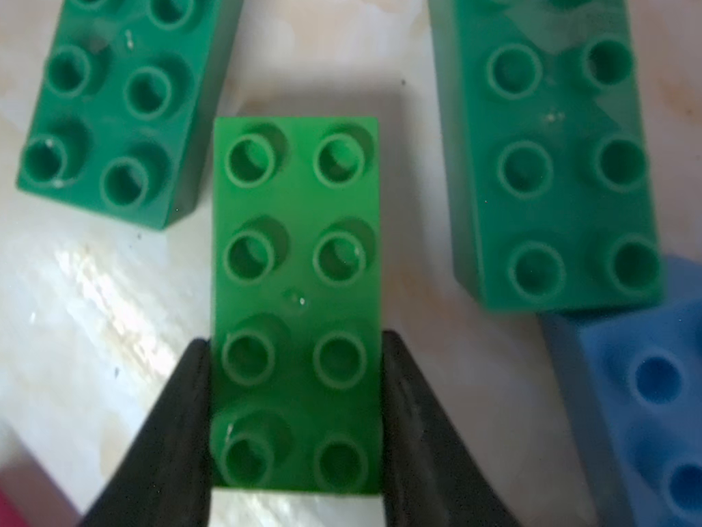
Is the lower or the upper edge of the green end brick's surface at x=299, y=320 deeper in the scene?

The lower edge.

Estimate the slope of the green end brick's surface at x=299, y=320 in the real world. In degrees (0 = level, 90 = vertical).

3°.

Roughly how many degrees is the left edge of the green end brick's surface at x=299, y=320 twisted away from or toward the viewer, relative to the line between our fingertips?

2° away from the viewer.

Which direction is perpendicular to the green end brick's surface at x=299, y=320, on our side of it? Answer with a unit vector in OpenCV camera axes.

x=0.07, y=0.16, z=-0.98

